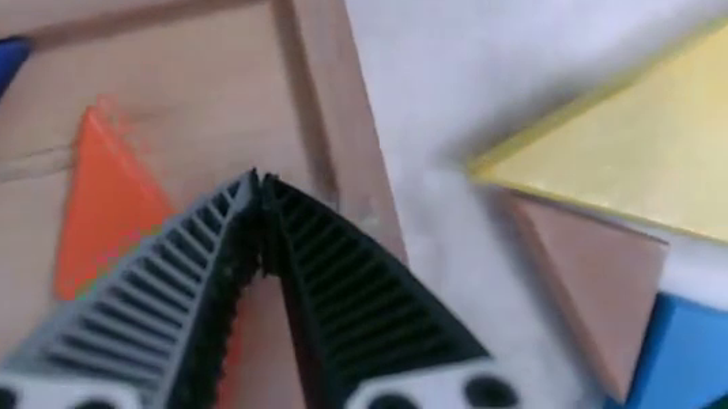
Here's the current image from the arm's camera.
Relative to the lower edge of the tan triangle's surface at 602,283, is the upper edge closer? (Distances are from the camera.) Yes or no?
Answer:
Yes.
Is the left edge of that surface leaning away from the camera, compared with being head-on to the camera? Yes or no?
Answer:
No.
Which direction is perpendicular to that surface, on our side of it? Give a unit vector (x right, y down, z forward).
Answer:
x=0.20, y=0.24, z=-0.95
